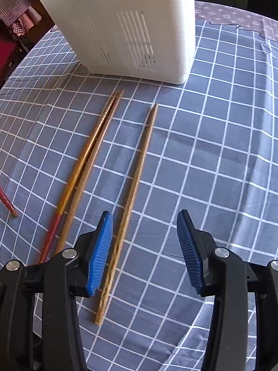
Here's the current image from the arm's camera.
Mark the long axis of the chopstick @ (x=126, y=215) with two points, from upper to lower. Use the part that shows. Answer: (x=157, y=103) and (x=97, y=325)
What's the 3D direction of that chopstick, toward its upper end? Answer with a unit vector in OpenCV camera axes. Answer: (0.26, -0.95, 0.16)
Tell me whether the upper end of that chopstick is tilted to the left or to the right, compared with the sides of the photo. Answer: right
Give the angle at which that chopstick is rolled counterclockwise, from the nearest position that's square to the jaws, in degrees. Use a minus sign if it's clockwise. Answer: -17
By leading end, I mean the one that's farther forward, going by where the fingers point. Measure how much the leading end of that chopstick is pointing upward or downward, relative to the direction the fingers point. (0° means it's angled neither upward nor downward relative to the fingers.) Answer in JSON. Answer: {"direction": "up", "degrees": 61}
